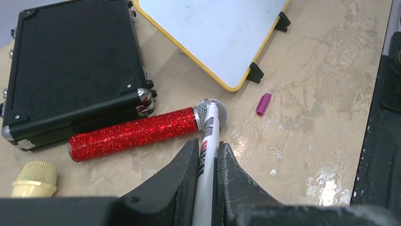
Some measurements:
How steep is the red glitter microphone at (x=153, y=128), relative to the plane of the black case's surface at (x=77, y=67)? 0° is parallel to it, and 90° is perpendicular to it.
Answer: 4 deg
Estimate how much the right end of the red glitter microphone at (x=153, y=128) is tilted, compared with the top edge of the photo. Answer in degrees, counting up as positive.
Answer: 17
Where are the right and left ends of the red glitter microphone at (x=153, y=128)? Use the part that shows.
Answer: (x=225, y=107) and (x=69, y=154)
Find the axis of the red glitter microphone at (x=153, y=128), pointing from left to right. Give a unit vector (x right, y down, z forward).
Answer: (0.96, -0.29, 0.00)
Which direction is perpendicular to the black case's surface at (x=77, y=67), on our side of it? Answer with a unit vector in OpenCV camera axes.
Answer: (-0.10, -0.54, -0.83)
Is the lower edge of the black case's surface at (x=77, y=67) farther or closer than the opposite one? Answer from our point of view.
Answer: closer
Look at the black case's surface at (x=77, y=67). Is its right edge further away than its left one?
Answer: no
